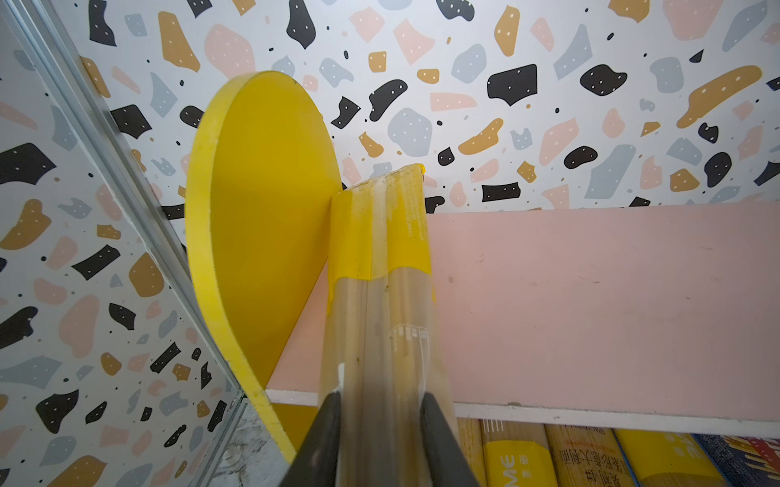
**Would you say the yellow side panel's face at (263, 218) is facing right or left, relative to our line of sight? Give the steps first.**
Normal (right, down, forward): (0.99, -0.02, -0.15)
Result: right

